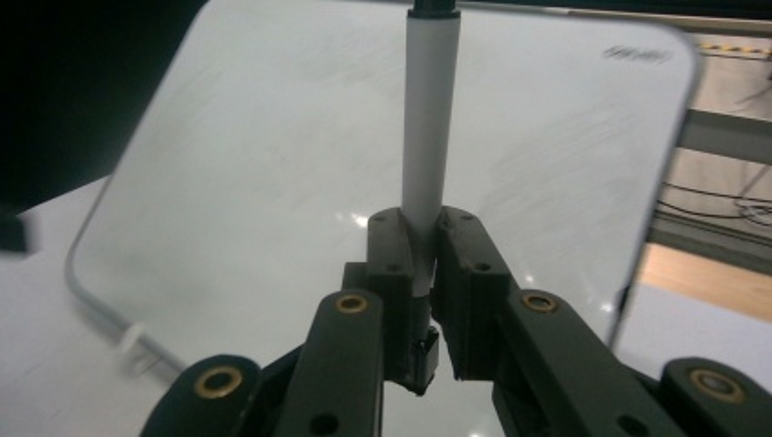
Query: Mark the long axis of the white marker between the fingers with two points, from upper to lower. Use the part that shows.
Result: x=435, y=0 and x=417, y=262
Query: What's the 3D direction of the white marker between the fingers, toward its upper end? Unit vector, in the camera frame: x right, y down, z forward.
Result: [0.01, -0.85, -0.52]
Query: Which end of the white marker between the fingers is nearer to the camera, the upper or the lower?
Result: upper
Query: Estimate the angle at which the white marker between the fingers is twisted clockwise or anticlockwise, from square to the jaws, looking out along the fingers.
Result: 0°
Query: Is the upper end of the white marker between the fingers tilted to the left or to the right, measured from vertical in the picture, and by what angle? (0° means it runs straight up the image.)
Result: right by 4°
